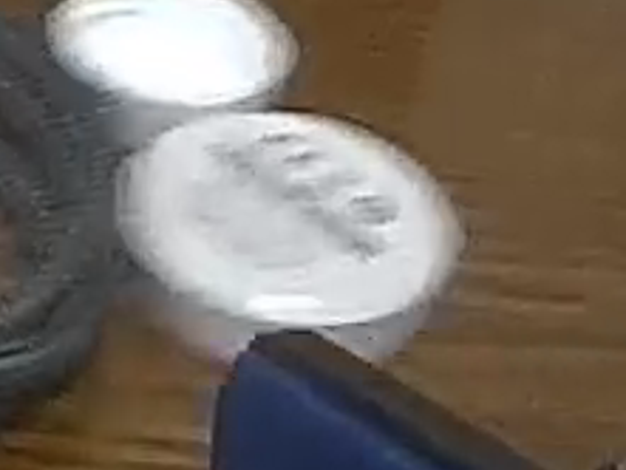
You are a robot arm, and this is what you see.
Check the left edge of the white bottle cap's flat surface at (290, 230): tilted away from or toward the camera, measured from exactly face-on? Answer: toward the camera
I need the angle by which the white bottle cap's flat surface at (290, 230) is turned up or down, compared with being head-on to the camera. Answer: up by 49°
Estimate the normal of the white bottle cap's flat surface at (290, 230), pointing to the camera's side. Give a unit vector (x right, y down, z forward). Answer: x=0.22, y=-0.74, z=-0.64
